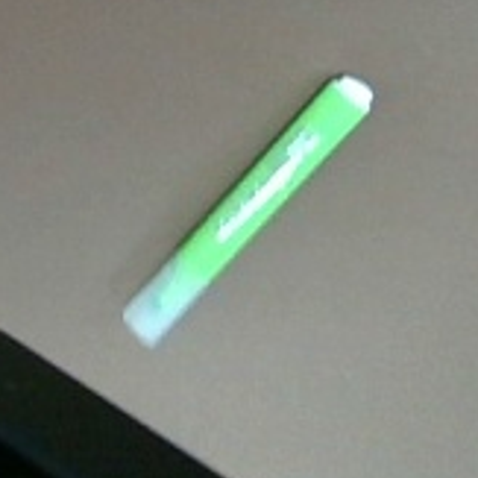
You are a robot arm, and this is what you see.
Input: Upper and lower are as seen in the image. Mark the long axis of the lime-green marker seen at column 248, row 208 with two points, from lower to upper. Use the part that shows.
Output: column 133, row 332 and column 364, row 82
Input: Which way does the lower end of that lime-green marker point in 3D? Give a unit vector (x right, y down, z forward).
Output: (-0.64, 0.71, 0.30)
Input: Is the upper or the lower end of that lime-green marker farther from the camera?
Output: The lower end
